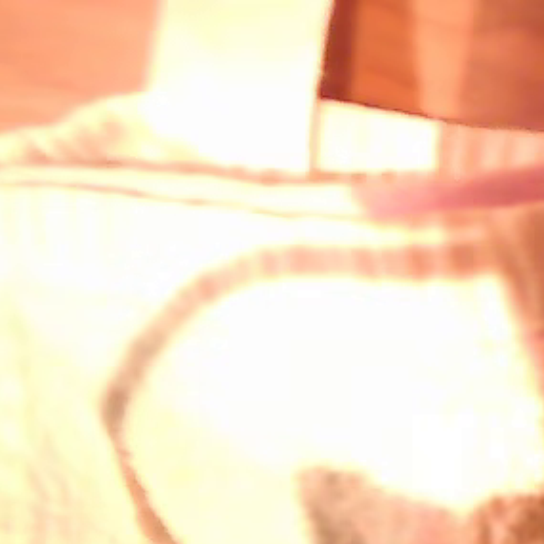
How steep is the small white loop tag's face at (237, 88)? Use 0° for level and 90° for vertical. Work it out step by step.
Normal (right, down, forward): (-0.61, -0.12, -0.78)
Up: (-0.68, 0.08, -0.73)
Result: 12°
